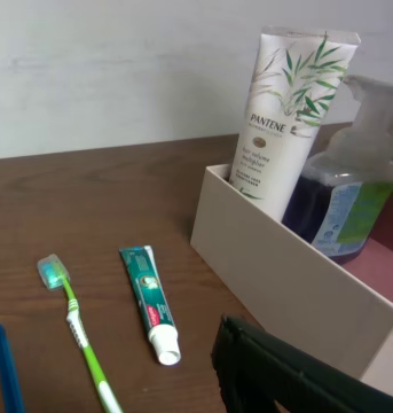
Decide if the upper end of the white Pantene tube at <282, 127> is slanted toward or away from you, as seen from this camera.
Toward.

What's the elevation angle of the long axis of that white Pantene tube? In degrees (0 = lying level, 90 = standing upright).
86°.

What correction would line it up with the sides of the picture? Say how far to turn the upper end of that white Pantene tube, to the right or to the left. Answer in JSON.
{"turn": "left", "degrees": 16}

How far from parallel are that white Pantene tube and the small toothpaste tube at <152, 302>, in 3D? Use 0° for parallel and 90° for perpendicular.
86°.

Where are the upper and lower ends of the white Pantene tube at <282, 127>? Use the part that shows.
<312, 26> and <256, 216>

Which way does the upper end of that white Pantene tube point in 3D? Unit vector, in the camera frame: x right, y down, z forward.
(0.17, -0.89, -0.43)

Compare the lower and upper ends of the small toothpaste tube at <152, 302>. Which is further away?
The upper end.

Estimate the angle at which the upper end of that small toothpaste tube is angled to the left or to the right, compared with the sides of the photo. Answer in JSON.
{"direction": "left", "degrees": 17}

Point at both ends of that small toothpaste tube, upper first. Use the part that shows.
<134, 245> and <171, 364>

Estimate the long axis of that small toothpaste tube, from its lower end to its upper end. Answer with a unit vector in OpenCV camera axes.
(-0.31, -0.52, 0.80)

